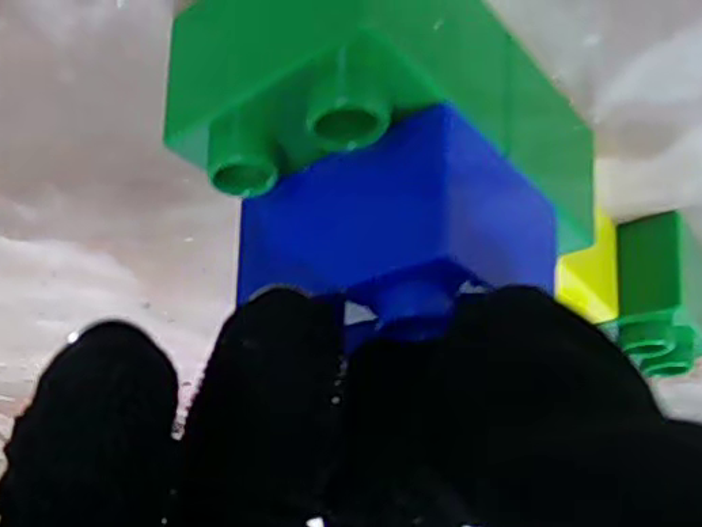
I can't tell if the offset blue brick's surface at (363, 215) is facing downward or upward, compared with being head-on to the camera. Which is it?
Up.
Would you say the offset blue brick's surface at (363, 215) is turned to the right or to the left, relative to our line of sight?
Left.
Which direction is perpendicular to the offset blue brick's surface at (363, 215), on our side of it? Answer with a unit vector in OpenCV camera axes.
(-0.46, -0.34, -0.82)
